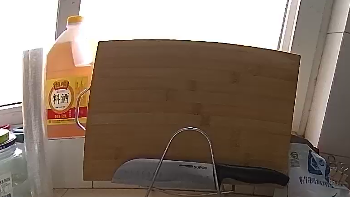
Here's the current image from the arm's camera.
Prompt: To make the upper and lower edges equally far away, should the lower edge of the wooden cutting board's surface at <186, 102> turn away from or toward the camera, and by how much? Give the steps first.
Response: Normal (right, down, forward): (-0.05, -0.17, -0.98)
Result: turn it away from the camera by 9 deg

